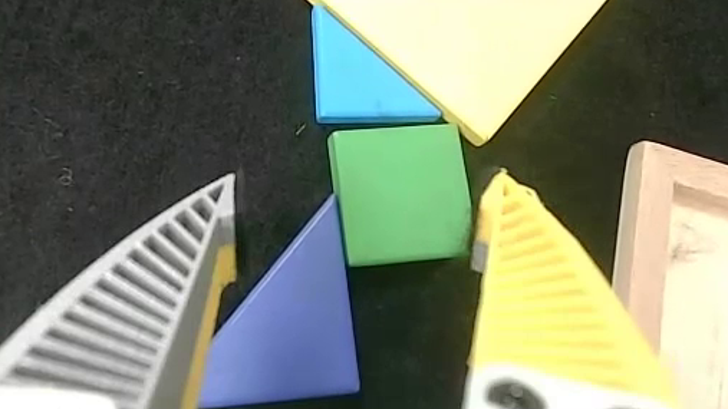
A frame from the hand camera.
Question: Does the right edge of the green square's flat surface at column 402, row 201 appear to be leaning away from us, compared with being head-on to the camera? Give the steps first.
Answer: Normal (right, down, forward): [0.24, -0.14, -0.96]
Result: yes

